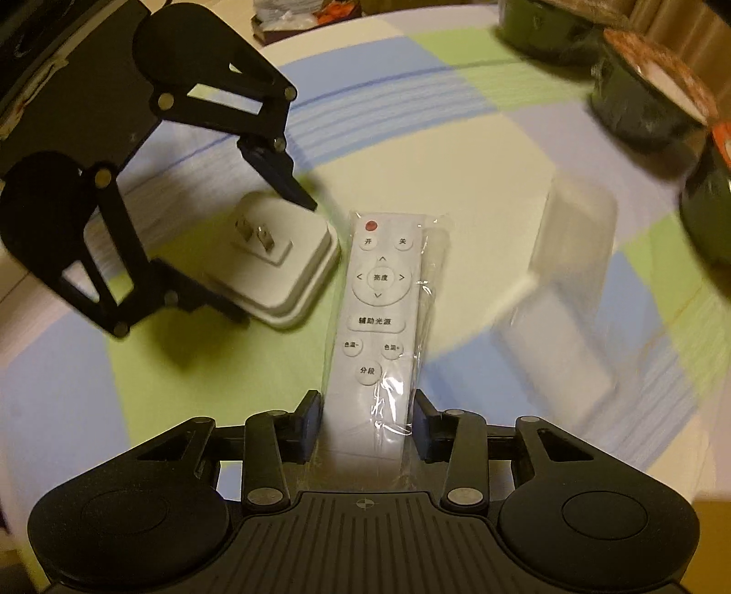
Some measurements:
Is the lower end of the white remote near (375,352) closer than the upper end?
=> Yes
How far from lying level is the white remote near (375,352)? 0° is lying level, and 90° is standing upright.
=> 1 degree
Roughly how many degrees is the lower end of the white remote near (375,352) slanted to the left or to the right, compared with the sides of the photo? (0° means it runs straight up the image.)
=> 9 degrees left
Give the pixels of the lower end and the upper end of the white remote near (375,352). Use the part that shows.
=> (353,491) and (394,212)
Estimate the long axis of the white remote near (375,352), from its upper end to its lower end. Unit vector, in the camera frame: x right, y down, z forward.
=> [-0.15, 0.92, -0.36]
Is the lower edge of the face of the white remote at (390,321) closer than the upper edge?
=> Yes
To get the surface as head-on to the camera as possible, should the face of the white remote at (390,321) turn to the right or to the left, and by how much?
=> Turn it 2 degrees right
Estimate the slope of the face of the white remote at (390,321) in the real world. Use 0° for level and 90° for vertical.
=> 6 degrees
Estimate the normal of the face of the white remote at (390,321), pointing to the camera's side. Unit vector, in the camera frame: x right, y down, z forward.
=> [-0.10, -0.35, -0.93]
